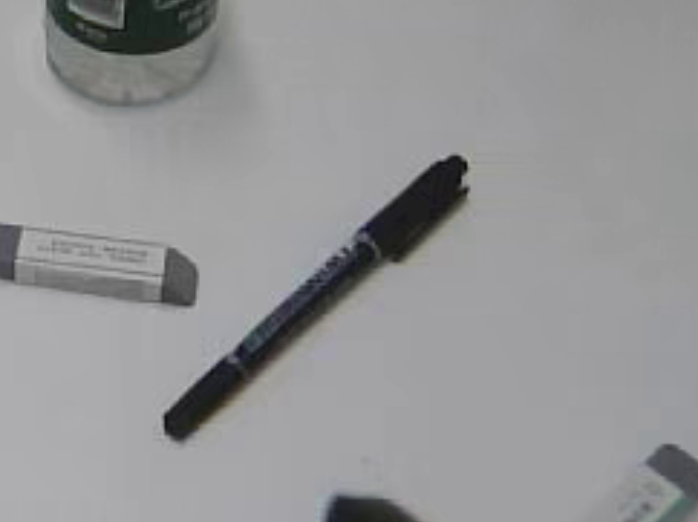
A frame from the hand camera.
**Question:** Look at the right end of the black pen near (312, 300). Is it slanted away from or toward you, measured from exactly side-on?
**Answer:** Away.

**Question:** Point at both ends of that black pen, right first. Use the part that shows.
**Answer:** (467, 164) and (165, 430)

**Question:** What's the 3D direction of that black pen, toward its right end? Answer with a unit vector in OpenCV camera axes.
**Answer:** x=0.60, y=-0.56, z=0.57

